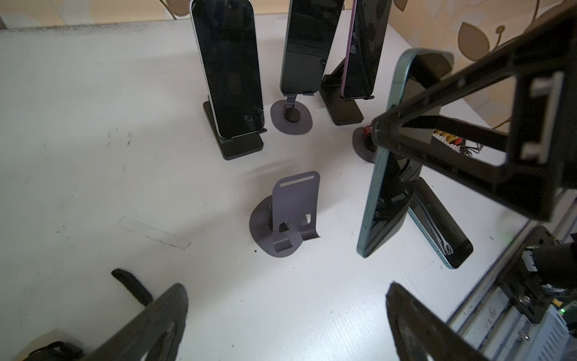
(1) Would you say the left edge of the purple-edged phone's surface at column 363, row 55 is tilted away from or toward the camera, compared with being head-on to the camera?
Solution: Toward
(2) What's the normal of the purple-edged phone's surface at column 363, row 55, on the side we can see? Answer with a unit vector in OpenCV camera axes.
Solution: (0.38, 0.50, -0.78)
